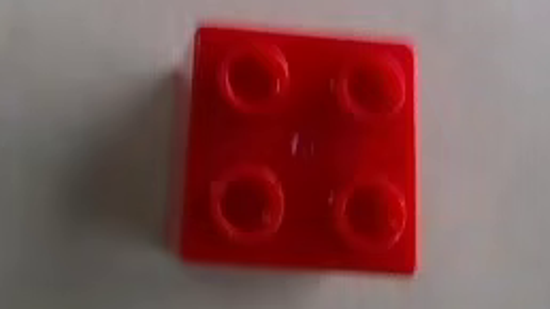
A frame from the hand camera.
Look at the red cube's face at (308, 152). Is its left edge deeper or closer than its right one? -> closer
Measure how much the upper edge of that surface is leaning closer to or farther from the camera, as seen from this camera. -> farther from the camera by 1°
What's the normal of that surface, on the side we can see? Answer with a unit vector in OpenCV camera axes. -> [0.17, -0.02, -0.98]
